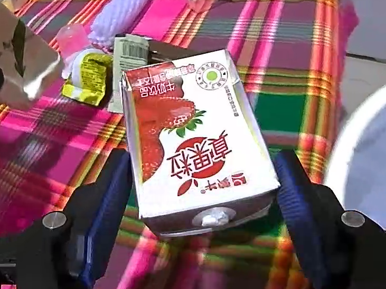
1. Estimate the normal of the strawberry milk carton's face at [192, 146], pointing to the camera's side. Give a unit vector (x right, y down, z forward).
[-0.11, -0.52, -0.85]
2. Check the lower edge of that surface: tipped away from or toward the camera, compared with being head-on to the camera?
Toward.
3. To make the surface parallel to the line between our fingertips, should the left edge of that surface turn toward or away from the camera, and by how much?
Turn it toward the camera by 6 degrees.
